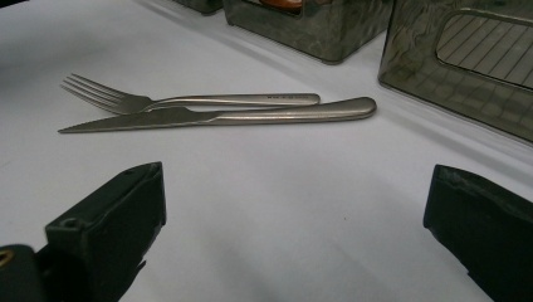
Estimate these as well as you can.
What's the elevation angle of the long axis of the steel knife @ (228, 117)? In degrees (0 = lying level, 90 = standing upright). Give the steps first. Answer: Ends: left (58, 125); right (376, 111)
Axis, right to left (right, down, forward): x=-0.99, y=0.03, z=0.12
Up: x=-0.11, y=-0.66, z=-0.74
Result: 0 deg.
